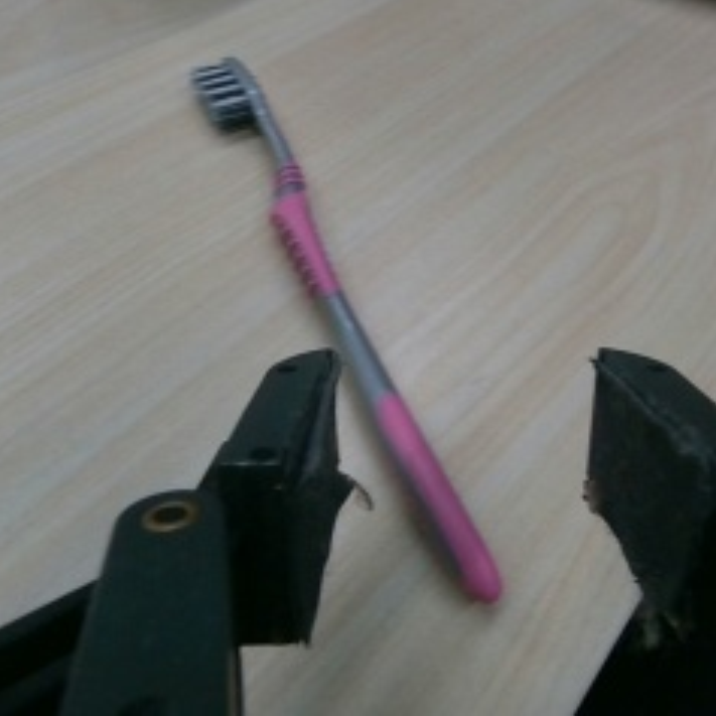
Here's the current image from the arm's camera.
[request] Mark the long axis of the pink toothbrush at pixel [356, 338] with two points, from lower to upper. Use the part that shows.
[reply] [483, 605] and [223, 57]
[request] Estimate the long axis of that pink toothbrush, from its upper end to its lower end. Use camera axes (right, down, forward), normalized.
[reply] [0.36, 0.78, -0.51]
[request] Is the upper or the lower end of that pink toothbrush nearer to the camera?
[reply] The lower end.
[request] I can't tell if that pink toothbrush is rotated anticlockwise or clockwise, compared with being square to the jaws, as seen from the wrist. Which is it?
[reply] Anticlockwise.
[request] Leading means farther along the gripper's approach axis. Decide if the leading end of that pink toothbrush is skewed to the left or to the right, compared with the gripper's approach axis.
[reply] To the left.
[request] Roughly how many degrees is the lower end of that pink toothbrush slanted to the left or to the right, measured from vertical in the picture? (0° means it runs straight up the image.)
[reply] To the right by 25°.
